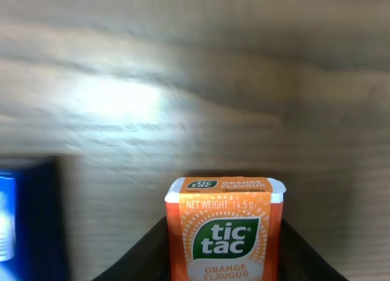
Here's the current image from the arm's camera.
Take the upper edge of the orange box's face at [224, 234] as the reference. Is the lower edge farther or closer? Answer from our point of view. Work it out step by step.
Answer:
Normal (right, down, forward): (-0.04, 0.17, -0.98)
Result: Farther
